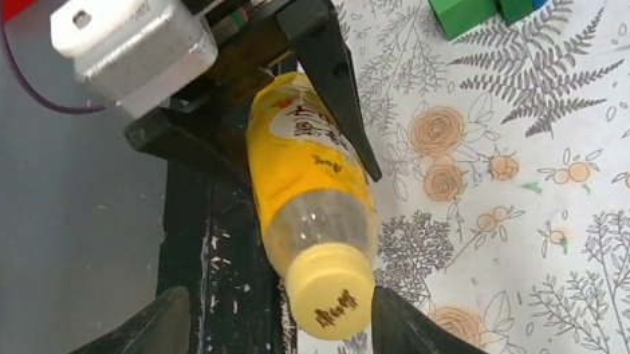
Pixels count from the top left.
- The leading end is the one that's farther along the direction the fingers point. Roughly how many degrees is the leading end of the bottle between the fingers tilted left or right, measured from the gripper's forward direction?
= left by 8 deg
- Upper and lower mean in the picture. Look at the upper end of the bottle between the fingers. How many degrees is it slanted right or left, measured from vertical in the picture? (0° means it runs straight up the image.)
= left by 15 deg
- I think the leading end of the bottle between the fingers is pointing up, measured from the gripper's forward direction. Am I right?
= no
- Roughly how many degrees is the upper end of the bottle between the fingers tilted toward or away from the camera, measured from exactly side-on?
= away by 56 deg
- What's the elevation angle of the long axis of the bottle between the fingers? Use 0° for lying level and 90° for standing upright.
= 20 deg
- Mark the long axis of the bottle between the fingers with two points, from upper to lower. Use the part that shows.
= (277, 76) and (347, 338)
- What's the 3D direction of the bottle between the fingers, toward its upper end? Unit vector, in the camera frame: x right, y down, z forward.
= (-0.17, -0.56, 0.81)
